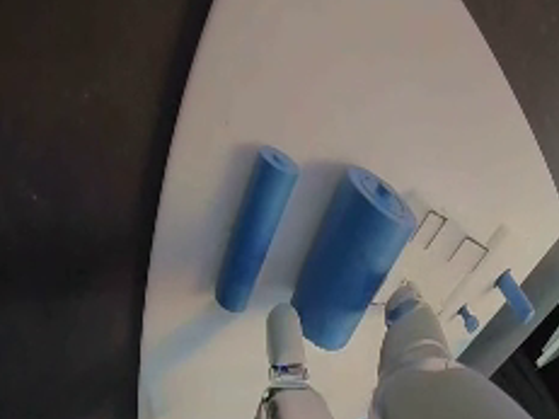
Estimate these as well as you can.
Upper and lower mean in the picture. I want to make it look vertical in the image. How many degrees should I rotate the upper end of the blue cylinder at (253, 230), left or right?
turn it left by 20 deg
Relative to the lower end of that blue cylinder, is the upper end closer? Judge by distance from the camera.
yes
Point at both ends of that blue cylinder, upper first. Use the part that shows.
(283, 153) and (226, 309)
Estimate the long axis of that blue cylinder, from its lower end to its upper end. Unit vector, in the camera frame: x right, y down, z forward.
[0.41, -0.81, -0.41]
